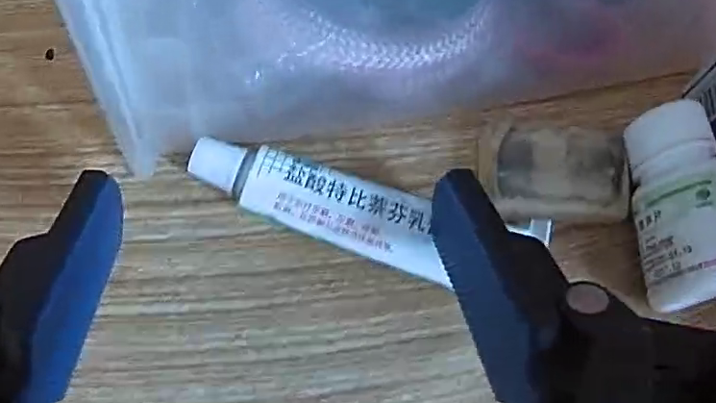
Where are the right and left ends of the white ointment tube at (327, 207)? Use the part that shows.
(463, 259) and (193, 149)
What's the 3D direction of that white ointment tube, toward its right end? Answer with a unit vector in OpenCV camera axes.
[0.92, 0.38, 0.08]
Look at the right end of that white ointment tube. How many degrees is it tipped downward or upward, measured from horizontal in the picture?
downward by 22 degrees
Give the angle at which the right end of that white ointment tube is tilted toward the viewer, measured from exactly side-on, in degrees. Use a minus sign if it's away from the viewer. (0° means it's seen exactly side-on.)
-2
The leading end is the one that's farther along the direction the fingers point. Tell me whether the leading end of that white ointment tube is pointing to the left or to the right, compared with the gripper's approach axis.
to the left
